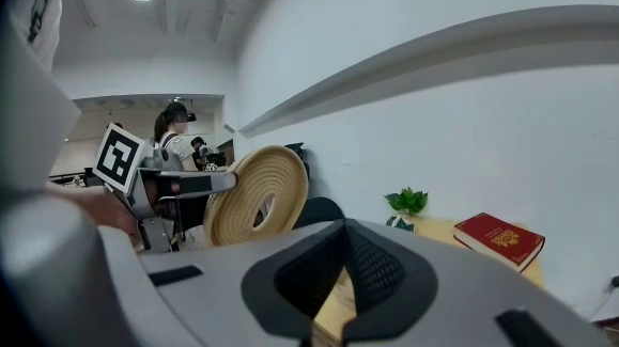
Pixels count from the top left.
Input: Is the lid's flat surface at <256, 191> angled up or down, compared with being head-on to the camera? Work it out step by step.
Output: Normal (right, down, forward): x=0.63, y=0.18, z=-0.76
Result: Down.
